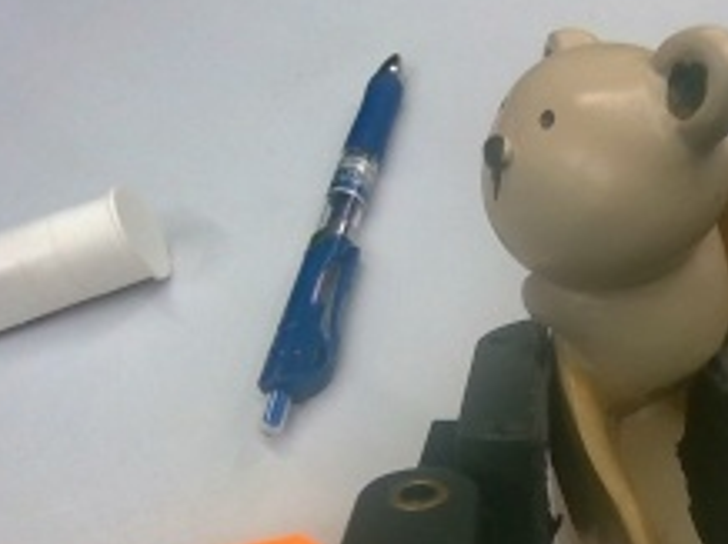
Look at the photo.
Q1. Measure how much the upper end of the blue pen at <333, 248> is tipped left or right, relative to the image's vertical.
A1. 17° right

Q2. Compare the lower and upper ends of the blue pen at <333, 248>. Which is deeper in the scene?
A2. Upper

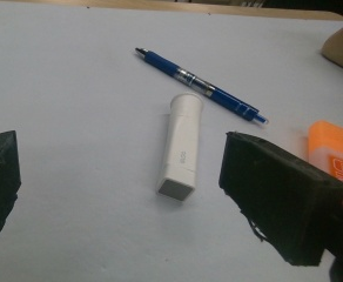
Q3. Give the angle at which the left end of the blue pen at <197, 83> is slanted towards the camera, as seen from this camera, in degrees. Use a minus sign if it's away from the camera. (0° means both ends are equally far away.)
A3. -13

